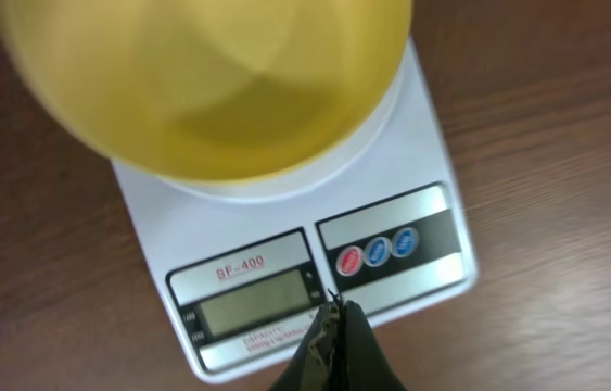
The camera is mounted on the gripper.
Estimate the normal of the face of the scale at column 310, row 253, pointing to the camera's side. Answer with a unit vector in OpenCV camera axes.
(0.03, 0.10, -0.99)
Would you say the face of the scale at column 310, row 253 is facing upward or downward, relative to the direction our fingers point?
Up
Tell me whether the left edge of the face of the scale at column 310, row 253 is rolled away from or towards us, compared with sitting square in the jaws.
Towards
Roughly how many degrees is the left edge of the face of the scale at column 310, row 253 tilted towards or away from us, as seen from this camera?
Towards by 3°
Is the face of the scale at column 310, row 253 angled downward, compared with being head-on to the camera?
Yes
